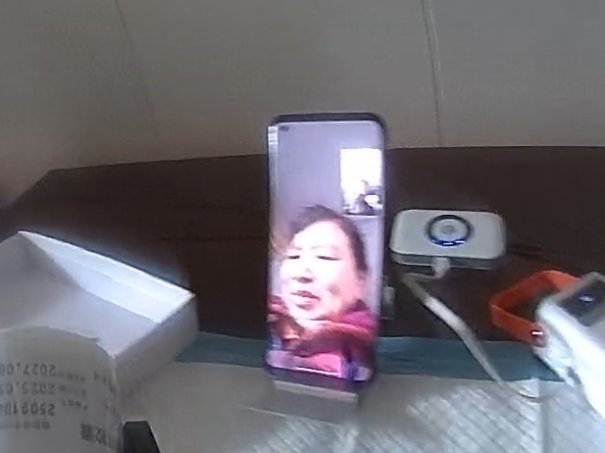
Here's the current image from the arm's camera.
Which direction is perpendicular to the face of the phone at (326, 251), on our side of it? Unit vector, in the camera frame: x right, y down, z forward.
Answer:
x=-0.33, y=0.04, z=-0.94
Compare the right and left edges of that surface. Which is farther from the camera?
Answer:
Left.
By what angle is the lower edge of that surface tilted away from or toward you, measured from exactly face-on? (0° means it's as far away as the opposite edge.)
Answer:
4° away.
